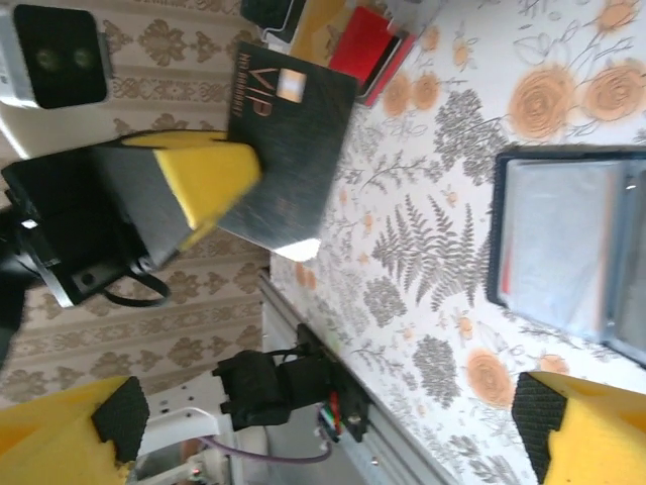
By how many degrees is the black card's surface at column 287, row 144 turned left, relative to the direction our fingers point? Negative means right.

22

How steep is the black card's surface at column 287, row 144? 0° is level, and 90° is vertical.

42 degrees.

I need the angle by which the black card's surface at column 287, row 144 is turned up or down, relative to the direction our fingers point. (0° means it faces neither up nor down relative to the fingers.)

2 degrees up.

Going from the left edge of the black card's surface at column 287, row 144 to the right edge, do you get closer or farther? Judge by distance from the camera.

Closer.

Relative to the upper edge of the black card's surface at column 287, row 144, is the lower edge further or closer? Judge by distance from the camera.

Further.

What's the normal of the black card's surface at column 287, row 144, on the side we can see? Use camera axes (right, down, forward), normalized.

(-0.38, 0.38, -0.85)

